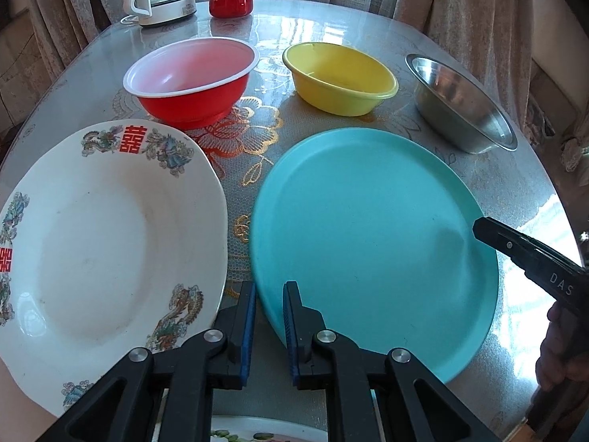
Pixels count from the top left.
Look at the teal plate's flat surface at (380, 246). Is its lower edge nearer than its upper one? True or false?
True.
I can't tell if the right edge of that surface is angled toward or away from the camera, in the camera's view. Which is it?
Away.
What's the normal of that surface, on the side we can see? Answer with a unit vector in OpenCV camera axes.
(0.15, -0.46, -0.88)
